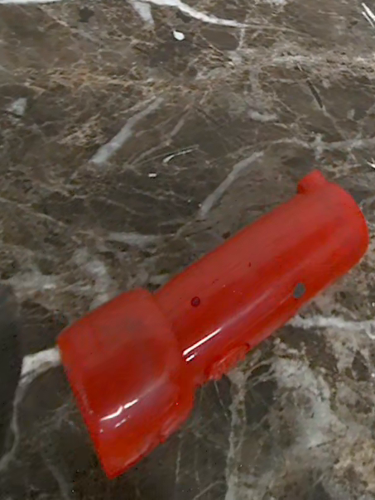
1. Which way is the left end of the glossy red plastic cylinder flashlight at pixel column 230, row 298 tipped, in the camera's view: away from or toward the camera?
Toward the camera
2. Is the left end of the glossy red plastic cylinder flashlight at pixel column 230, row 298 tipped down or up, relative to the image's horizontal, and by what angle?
Down by 38 deg
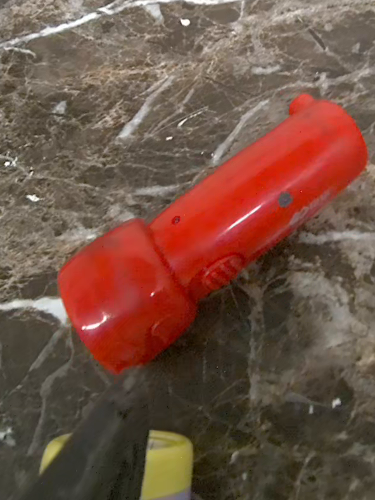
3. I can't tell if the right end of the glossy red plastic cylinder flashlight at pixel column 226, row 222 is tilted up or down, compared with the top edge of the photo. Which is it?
Up
